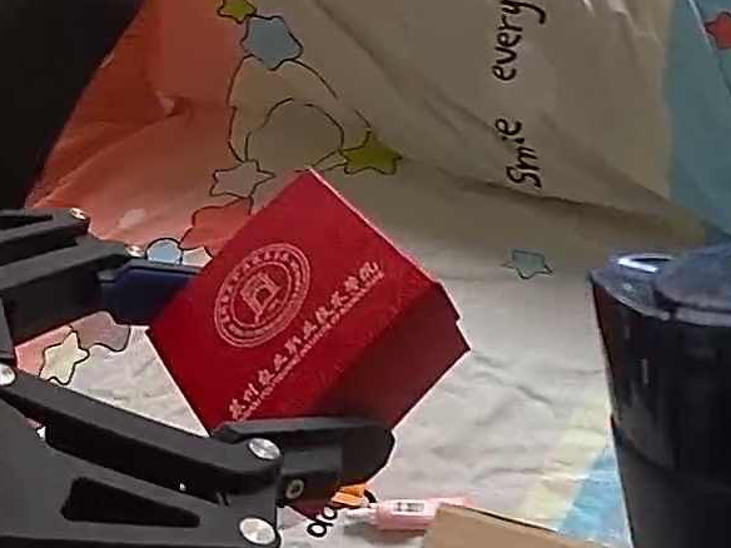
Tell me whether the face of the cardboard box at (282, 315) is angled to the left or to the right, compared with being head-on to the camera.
Left
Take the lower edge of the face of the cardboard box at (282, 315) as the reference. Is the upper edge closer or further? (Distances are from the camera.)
Further
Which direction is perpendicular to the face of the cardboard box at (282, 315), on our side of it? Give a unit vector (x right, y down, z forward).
x=-0.41, y=-0.53, z=-0.74
